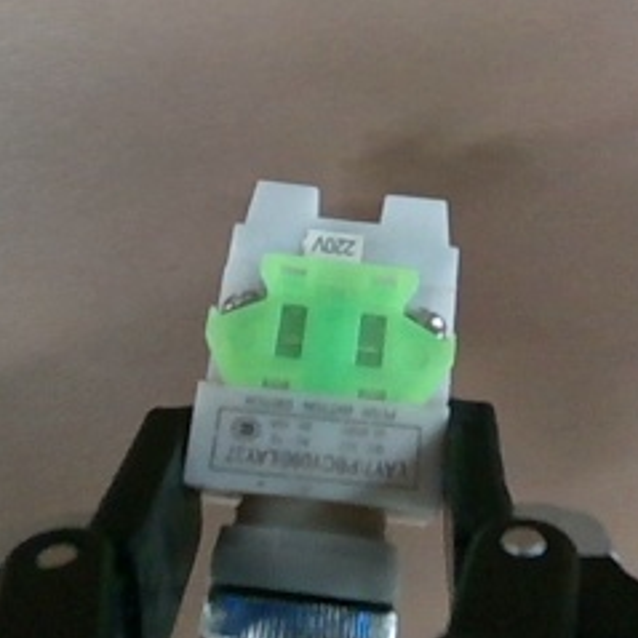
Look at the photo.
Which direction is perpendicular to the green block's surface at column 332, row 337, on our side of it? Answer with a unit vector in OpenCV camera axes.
(-0.07, -0.27, -0.96)
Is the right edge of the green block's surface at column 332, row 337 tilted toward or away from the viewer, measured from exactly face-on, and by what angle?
toward the viewer by 4 degrees
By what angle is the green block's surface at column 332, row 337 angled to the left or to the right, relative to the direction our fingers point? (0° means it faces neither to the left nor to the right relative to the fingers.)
0 degrees
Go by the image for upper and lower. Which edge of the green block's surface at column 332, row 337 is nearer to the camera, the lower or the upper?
the lower edge
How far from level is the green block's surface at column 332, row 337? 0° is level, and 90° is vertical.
40 degrees
